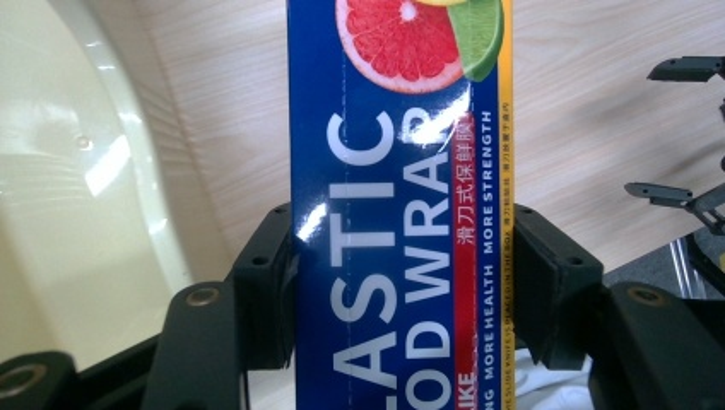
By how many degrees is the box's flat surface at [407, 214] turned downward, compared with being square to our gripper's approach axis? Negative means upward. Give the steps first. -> Normal (right, down, forward): x=0.04, y=0.00, z=-1.00
Fingers: x=0.00, y=-0.30, z=0.95
Result: -18
